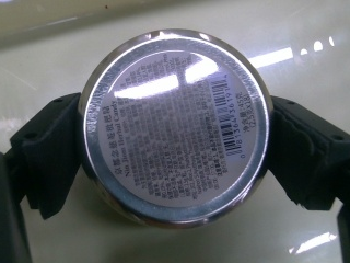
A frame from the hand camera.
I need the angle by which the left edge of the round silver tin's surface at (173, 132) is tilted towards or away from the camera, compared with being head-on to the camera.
8° towards.
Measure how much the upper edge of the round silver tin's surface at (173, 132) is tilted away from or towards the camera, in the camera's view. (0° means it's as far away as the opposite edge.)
1° away.
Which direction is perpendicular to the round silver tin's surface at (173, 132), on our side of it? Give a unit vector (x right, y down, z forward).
[0.14, -0.02, -0.99]
